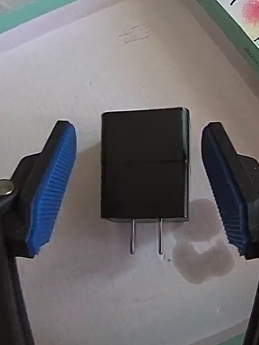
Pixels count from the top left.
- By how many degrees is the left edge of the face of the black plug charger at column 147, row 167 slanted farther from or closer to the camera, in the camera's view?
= Farther from the camera by 6°
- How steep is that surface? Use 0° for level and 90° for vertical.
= 9°
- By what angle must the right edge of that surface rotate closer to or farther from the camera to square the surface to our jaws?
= Turn it farther from the camera by 8°
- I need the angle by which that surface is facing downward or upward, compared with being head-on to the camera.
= Upward by 9°
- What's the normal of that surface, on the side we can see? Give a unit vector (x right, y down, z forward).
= [-0.16, -0.14, -0.98]
